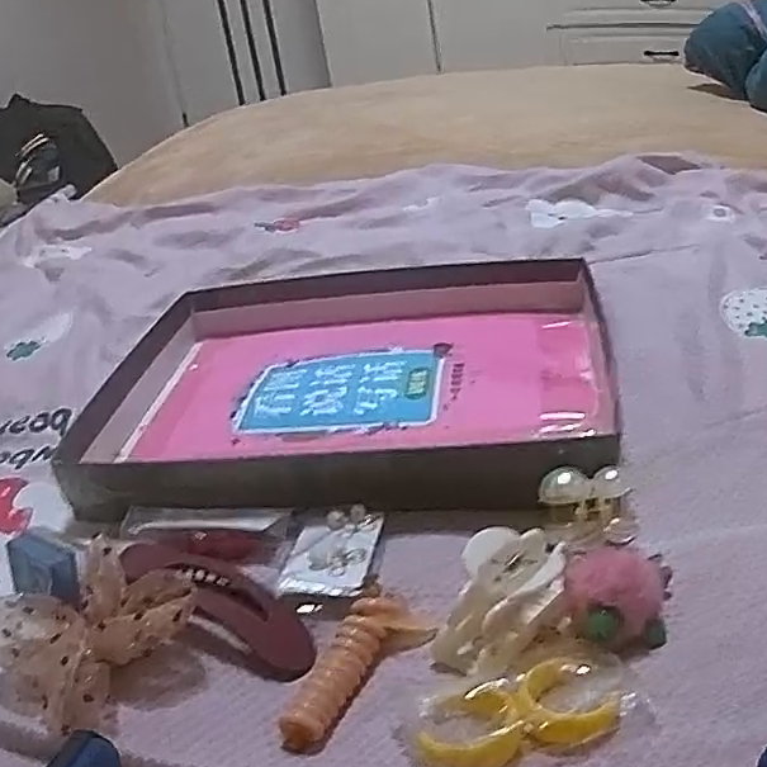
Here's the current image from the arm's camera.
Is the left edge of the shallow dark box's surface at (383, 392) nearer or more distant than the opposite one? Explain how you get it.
Normal (right, down, forward): x=-0.15, y=-0.86, z=-0.49
Result: More distant.

